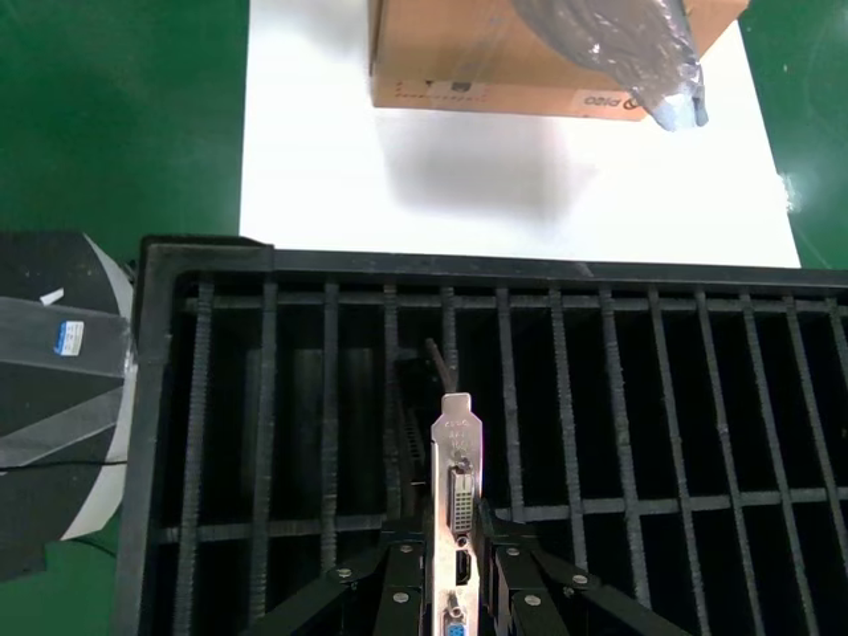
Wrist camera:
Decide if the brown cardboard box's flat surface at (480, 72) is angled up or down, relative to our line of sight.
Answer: Down.
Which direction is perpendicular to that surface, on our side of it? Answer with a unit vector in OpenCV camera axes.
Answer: [0.05, 0.97, -0.25]
